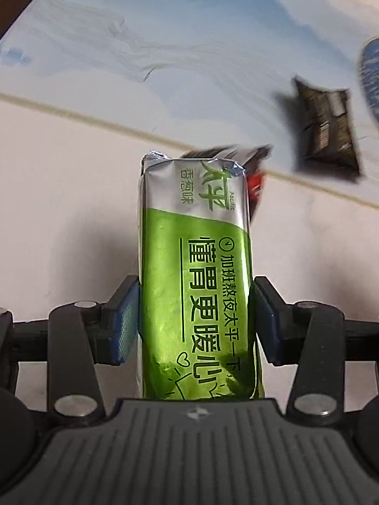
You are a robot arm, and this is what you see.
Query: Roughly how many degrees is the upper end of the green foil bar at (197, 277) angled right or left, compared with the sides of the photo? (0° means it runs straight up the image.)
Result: 3 deg left
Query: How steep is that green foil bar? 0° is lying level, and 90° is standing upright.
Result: 1 deg
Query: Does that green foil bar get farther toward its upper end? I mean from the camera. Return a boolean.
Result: True
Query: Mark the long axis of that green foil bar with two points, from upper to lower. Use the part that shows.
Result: (191, 151) and (203, 402)
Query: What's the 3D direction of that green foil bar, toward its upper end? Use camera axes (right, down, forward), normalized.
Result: x=-0.04, y=-0.95, z=0.31
